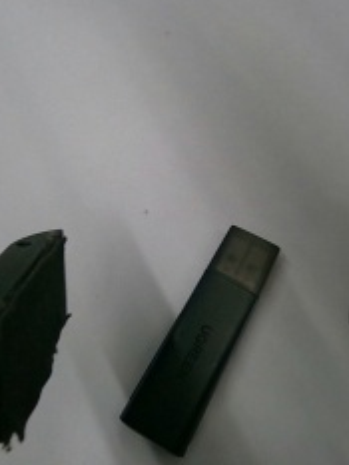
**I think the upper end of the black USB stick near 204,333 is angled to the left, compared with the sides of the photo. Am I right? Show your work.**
Ends: upper 254,235; lower 149,438
Result: No.

